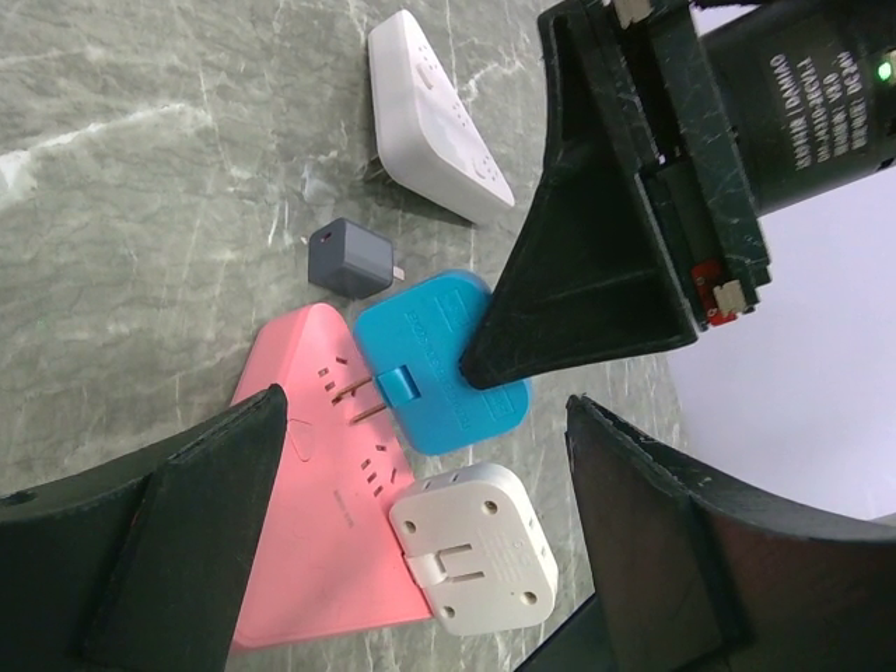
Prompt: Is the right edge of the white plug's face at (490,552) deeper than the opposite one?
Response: no

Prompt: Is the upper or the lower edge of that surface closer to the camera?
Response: upper

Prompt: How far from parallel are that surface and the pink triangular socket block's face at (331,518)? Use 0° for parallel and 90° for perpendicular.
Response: 87 degrees

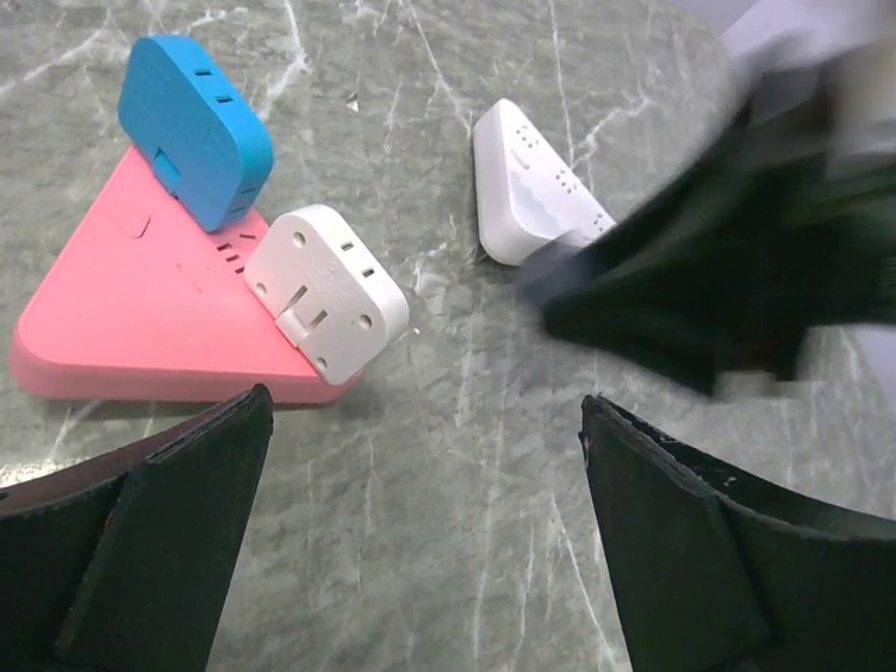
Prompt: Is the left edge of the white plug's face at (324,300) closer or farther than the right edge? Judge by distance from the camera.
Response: farther

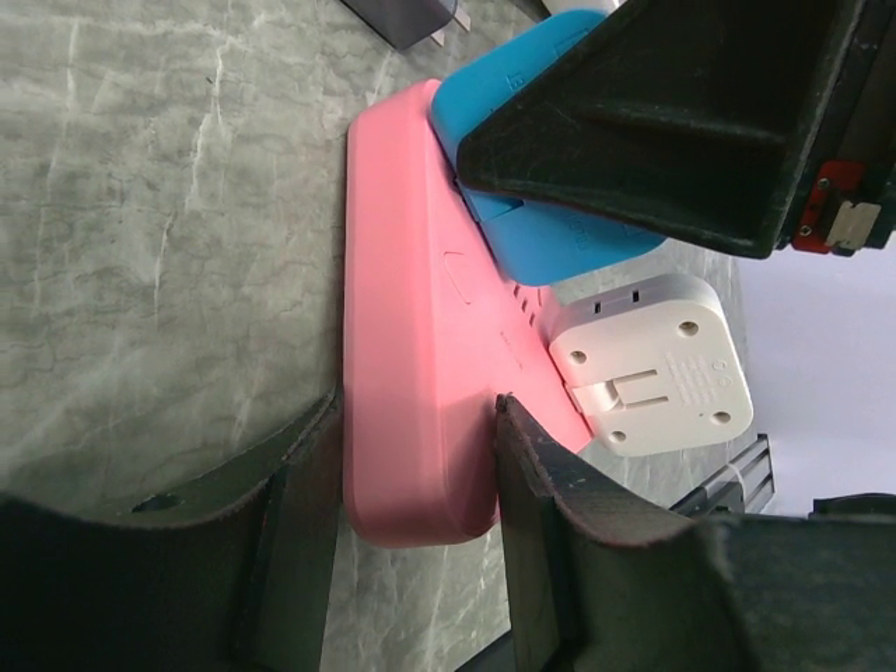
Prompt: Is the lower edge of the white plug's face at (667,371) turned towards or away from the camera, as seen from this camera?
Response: away

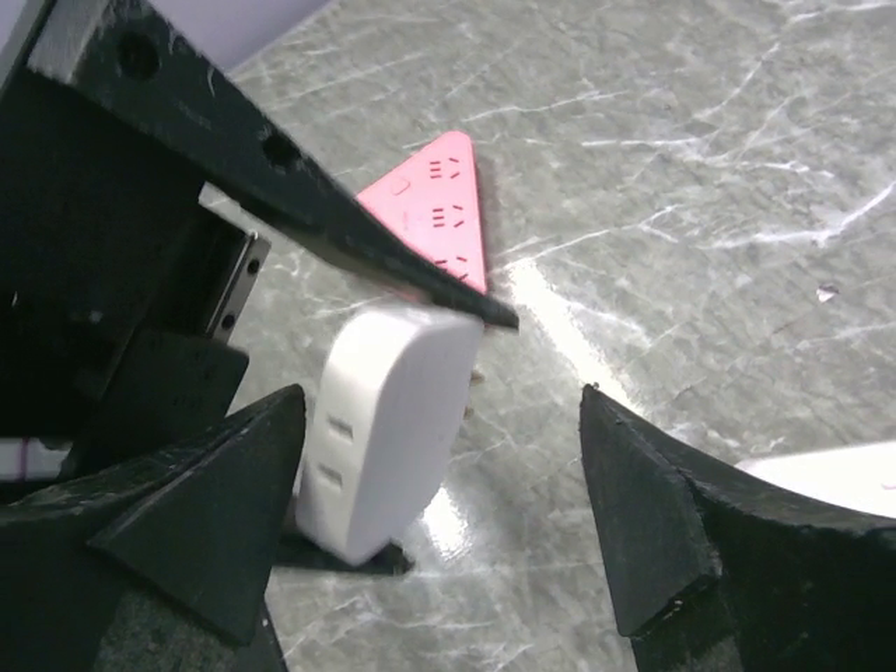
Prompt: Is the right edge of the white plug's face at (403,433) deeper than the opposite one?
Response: yes

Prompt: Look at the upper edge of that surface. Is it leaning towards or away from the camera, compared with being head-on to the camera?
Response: towards

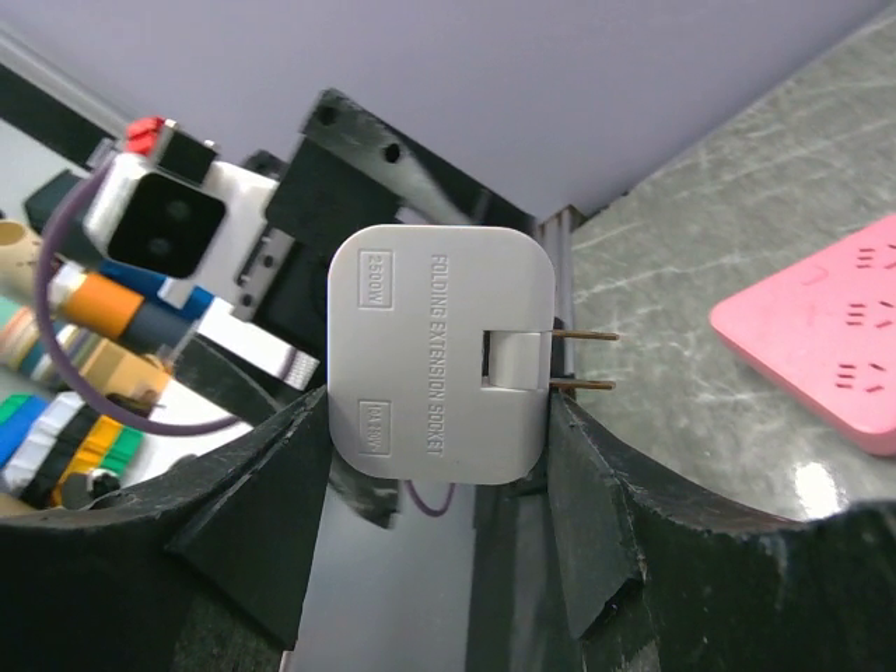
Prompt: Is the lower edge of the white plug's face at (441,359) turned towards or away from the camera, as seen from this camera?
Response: away

